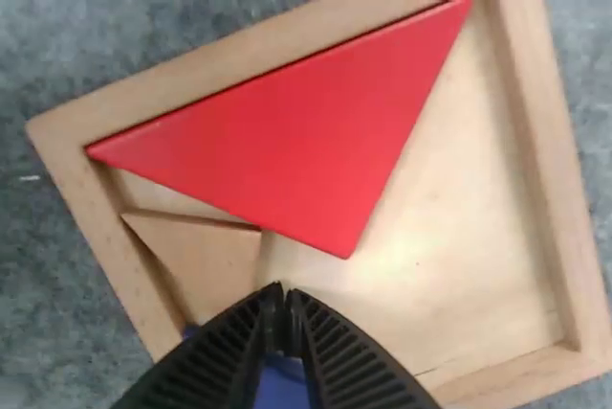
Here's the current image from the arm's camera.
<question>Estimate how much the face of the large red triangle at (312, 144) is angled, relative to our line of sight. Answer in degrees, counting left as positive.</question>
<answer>-6</answer>
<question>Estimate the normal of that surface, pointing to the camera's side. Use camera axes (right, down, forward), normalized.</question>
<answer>[0.10, 0.18, -0.98]</answer>
